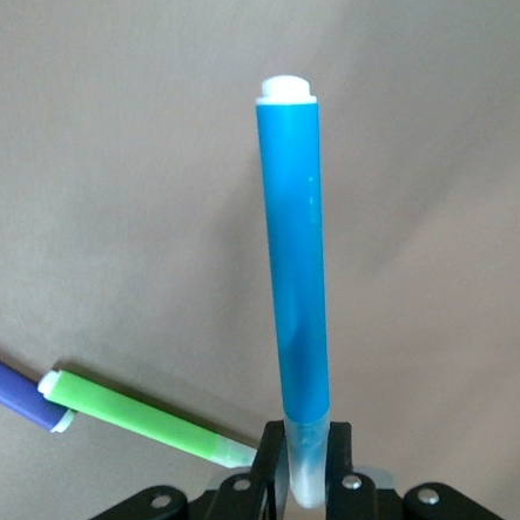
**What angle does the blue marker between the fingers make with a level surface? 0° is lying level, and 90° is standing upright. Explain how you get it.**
Ends: upper (286,75); lower (312,507)
Axis, lower to upper (right, down, forward): x=-0.09, y=-0.92, z=-0.38
Up: x=0.05, y=0.33, z=-0.94
Result: 3 degrees

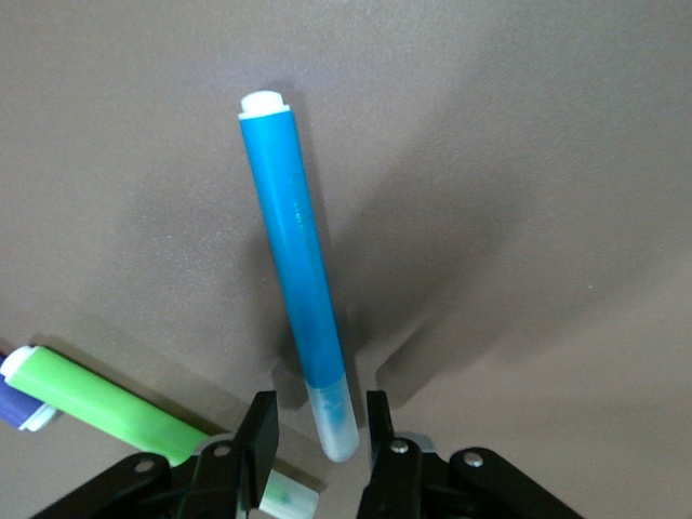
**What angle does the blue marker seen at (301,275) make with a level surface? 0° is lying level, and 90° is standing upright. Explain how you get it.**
Ends: lower (343,461); upper (260,91)
Axis, upper to lower (right, down, forward): x=0.16, y=0.92, z=0.36
Up: x=-0.01, y=0.35, z=-0.94
Result: 1 degree

